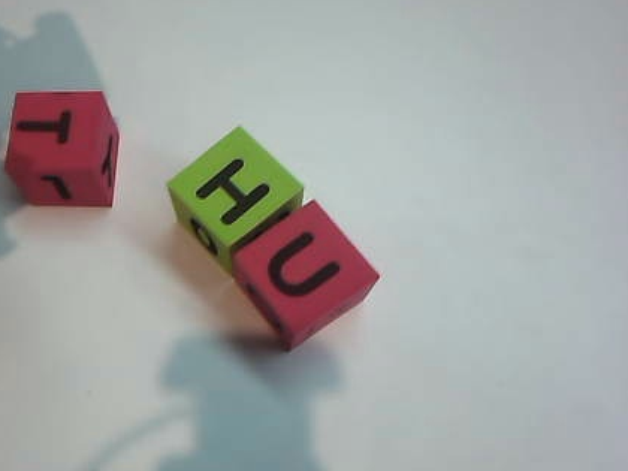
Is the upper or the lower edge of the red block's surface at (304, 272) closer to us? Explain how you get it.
Normal (right, down, forward): [0.08, -0.34, -0.94]
Result: The lower edge
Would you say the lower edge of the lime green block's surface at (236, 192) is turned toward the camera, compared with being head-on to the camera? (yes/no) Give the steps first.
Normal (right, down, forward): [0.06, -0.36, -0.93]
Result: Yes
